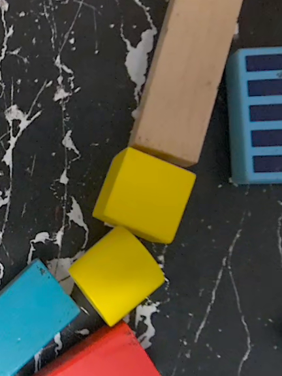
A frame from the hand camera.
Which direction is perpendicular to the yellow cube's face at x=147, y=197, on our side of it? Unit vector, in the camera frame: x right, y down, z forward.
x=0.23, y=-0.08, z=-0.97
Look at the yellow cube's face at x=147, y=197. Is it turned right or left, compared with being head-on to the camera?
Right
